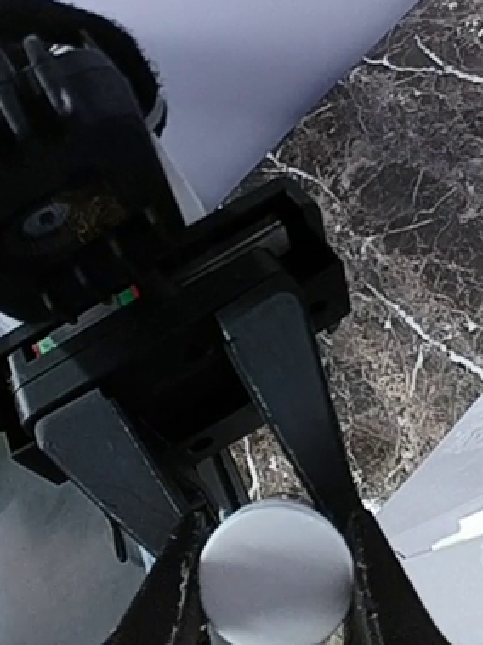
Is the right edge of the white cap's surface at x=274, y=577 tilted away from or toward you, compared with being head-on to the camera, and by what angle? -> toward by 2°
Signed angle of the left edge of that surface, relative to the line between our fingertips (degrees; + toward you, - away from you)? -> -2
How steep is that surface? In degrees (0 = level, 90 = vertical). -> 41°
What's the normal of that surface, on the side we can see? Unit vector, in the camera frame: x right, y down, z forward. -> [-0.09, -0.23, -0.97]
